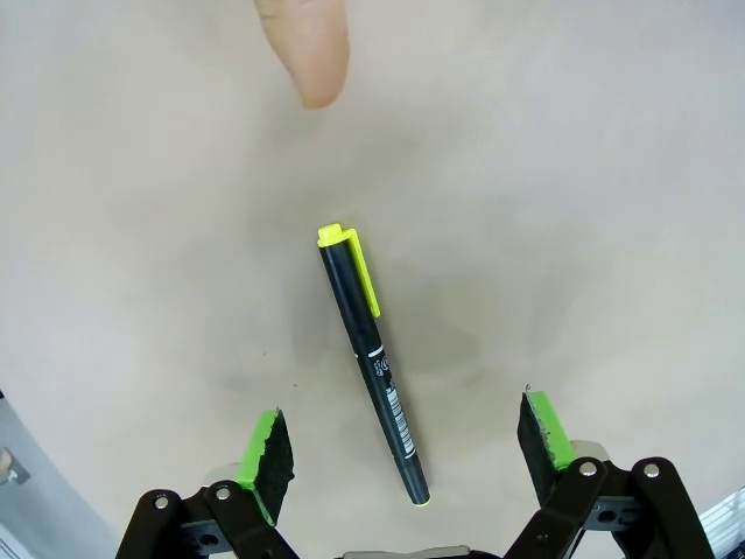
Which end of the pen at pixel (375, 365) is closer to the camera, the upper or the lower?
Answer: upper
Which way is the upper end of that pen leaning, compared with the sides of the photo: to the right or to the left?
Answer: left
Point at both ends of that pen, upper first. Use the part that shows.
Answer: (331, 224) and (421, 506)
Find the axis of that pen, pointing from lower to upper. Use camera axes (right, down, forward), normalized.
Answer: [-0.27, -0.92, -0.28]
